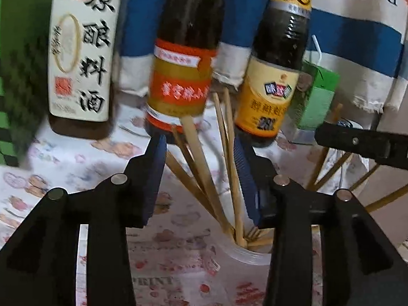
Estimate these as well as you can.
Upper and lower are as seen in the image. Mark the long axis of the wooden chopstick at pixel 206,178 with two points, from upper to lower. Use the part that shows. 184,116 and 230,239
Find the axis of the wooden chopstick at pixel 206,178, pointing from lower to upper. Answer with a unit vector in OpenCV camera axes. (-0.25, -0.76, -0.60)
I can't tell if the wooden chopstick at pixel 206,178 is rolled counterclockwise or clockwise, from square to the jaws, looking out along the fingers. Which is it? counterclockwise
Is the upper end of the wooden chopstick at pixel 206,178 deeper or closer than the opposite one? closer
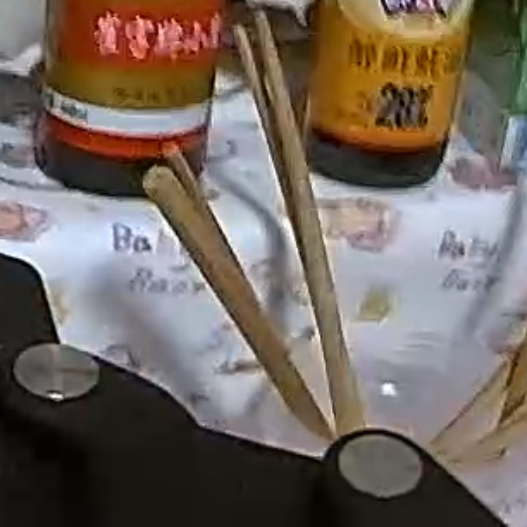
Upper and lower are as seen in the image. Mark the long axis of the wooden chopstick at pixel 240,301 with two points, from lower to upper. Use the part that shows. 324,443 and 154,158
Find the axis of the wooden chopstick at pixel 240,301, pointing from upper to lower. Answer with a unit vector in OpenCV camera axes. (0.36, 0.62, 0.70)
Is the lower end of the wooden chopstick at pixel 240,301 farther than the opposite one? yes
